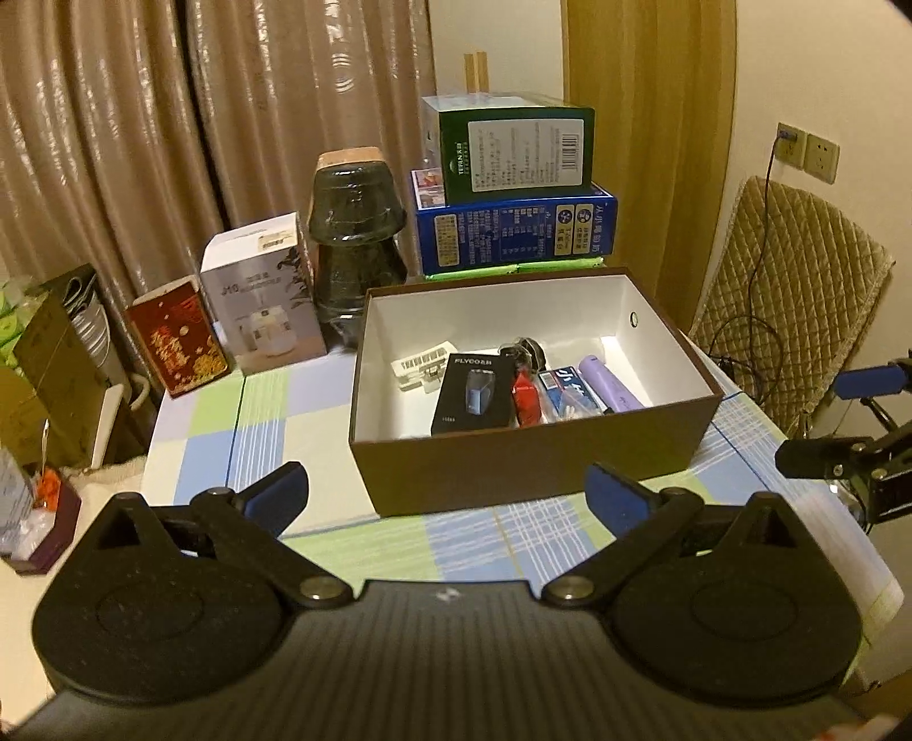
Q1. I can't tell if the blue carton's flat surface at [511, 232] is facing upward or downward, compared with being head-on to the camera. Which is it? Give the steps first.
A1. Normal (right, down, forward): x=0.14, y=0.65, z=-0.75
Result: down

